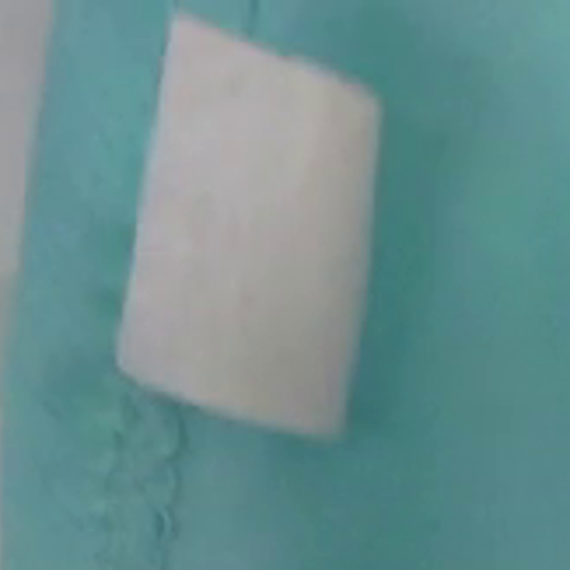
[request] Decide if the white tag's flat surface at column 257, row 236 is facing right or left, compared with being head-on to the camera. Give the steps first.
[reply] Normal (right, down, forward): [-0.29, 0.05, -0.96]
Result: Left.
